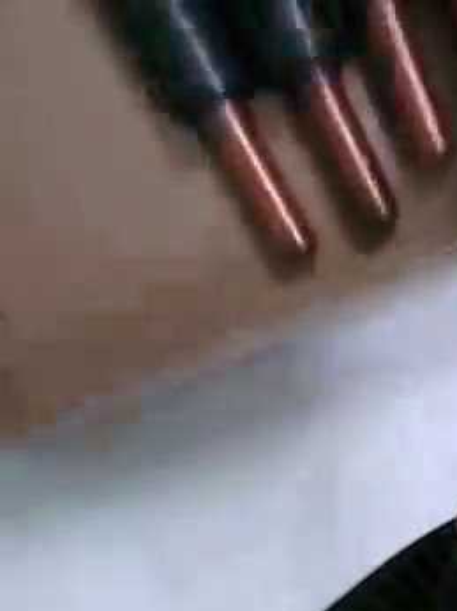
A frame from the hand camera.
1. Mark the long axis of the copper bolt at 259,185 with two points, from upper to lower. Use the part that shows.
215,105 and 300,258
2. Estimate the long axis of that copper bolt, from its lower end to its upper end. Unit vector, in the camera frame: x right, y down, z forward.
[-0.46, -0.88, 0.08]
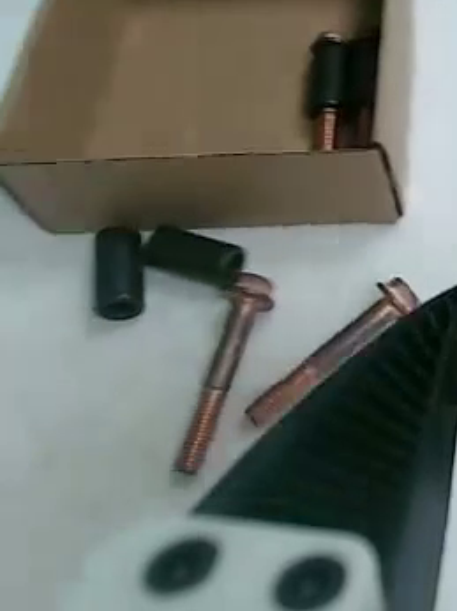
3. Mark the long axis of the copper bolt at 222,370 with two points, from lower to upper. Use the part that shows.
184,473 and 258,275
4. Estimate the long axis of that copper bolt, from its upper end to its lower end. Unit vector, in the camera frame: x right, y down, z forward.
[-0.30, 0.91, -0.28]
